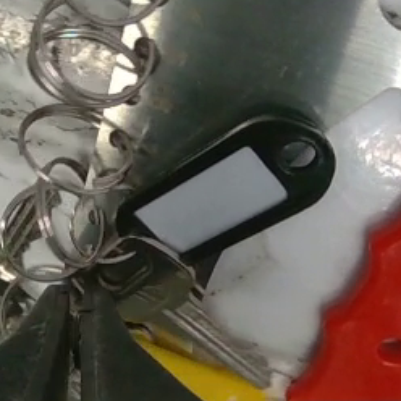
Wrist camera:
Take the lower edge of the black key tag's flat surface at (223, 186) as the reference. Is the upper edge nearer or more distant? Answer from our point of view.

nearer

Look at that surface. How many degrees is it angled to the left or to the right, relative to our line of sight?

left by 5°

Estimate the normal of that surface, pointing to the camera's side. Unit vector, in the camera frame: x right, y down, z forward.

x=-0.10, y=0.51, z=-0.85

